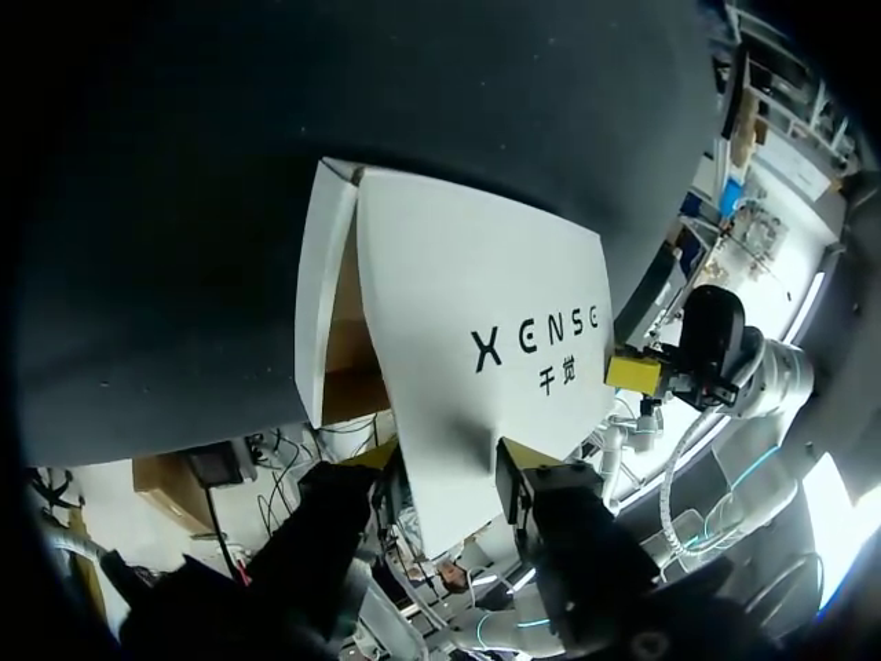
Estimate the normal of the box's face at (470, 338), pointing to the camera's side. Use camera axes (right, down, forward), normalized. x=0.63, y=-0.02, z=-0.78
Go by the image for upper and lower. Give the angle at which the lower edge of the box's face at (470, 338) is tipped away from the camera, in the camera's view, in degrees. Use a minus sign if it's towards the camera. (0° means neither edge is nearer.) 0
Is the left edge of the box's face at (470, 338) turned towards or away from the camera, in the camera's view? towards
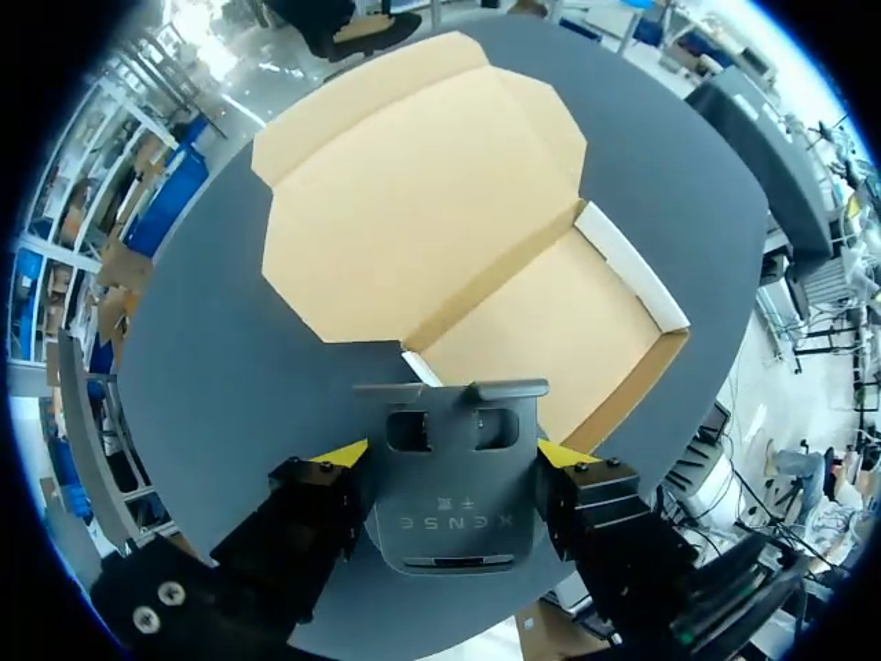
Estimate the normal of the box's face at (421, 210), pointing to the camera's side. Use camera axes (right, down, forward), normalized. x=0.30, y=0.28, z=-0.91
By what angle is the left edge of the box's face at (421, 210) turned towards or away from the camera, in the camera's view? 14° towards
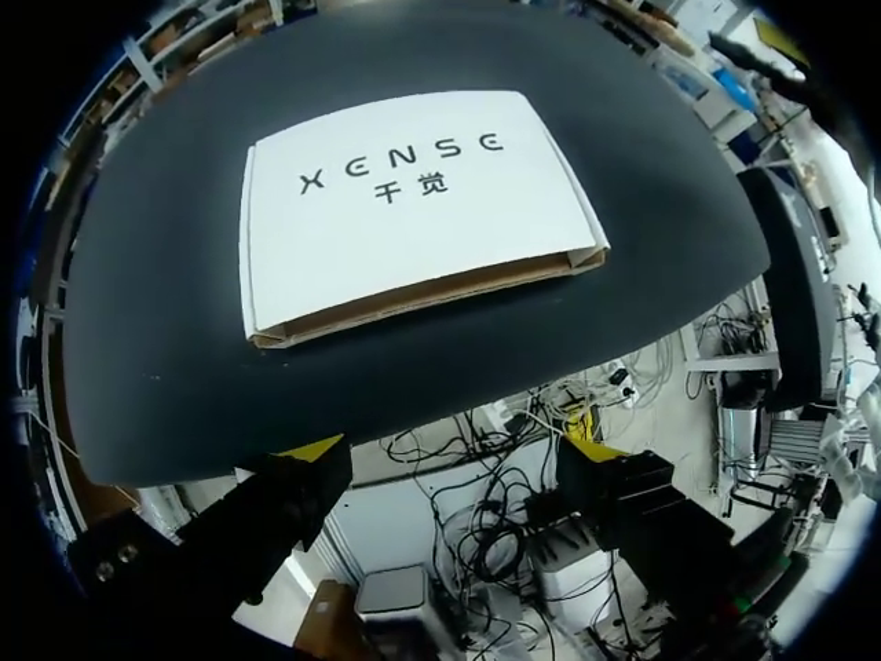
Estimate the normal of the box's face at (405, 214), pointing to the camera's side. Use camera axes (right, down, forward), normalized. x=0.08, y=-0.13, z=-0.99
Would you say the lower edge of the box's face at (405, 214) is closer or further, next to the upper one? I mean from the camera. closer
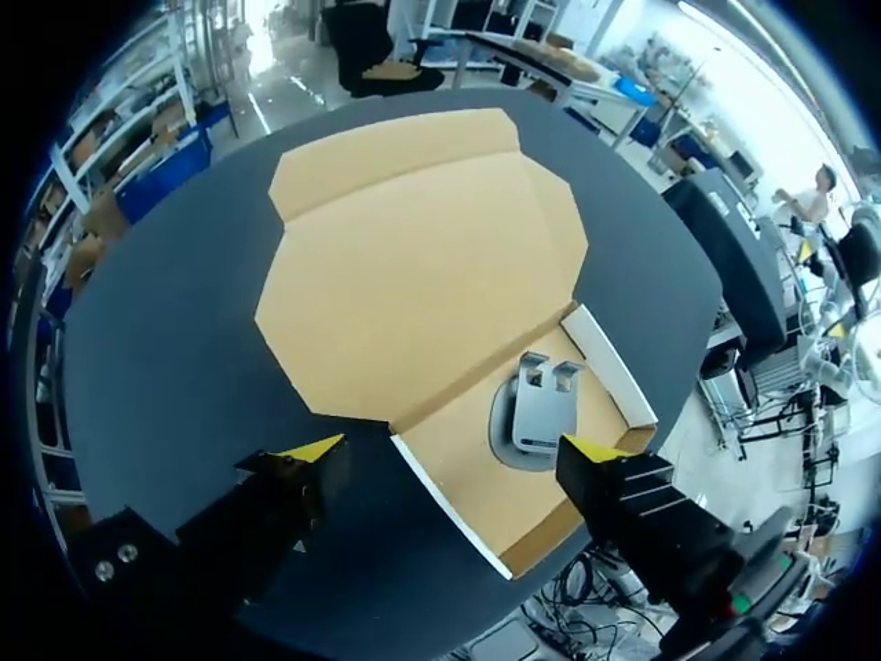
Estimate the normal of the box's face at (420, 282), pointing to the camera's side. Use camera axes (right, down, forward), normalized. x=0.47, y=0.13, z=-0.87
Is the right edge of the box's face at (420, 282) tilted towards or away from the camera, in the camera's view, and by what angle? 24° away
